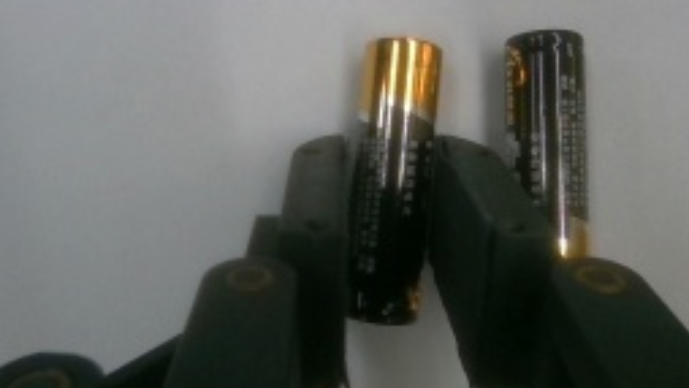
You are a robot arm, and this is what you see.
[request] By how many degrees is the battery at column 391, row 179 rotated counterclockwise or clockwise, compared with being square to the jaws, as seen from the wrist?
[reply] Clockwise by 4 deg.
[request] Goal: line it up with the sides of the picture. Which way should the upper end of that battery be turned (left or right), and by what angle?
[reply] Turn it left by 3 deg.
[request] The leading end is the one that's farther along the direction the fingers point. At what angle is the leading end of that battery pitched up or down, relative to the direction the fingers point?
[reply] Up by 69 deg.
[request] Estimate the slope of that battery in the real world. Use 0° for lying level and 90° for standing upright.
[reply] 1 deg.
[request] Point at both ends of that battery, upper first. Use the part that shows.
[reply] column 399, row 38 and column 382, row 323
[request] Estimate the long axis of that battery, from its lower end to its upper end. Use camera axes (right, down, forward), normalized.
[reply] [0.07, -1.00, -0.02]
